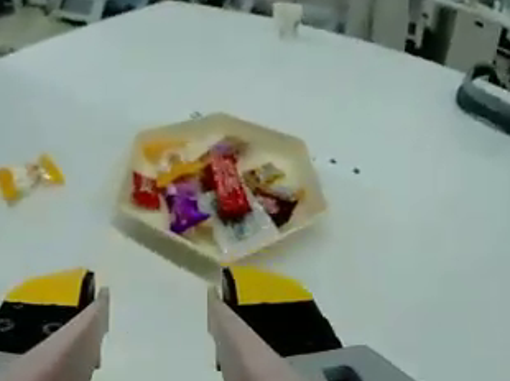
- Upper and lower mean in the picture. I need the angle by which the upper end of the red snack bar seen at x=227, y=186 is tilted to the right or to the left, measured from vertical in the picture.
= 15 deg to the left
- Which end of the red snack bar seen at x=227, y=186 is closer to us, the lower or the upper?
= the lower end
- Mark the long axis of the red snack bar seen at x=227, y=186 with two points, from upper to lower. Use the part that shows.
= x=218, y=152 and x=236, y=220
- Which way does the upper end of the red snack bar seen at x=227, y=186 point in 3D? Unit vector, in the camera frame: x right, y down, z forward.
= (-0.25, -0.70, 0.67)
